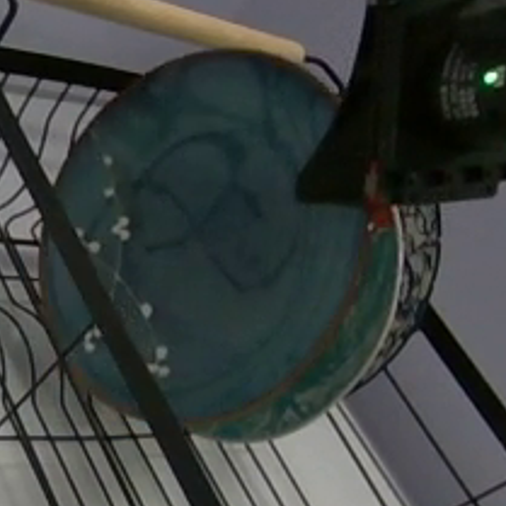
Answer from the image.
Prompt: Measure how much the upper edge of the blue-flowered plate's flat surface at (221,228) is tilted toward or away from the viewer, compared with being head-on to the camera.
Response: away from the viewer by 5°

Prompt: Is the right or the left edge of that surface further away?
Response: the left edge

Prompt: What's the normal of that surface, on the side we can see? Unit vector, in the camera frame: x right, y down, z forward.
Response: x=-0.47, y=-0.06, z=-0.88

